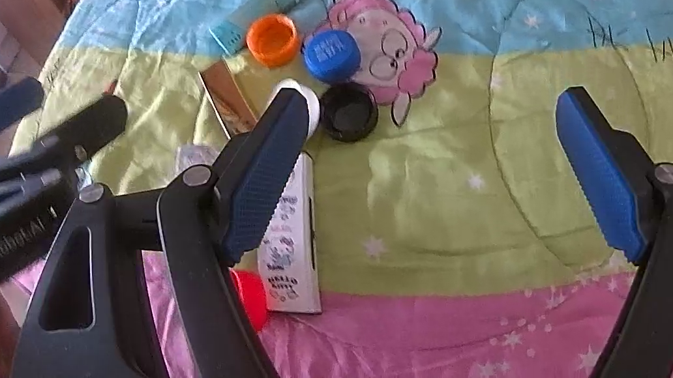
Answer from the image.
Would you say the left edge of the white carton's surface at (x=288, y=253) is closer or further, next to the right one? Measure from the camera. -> Further.
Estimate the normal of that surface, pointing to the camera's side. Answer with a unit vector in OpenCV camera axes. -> [-0.27, -0.23, -0.94]
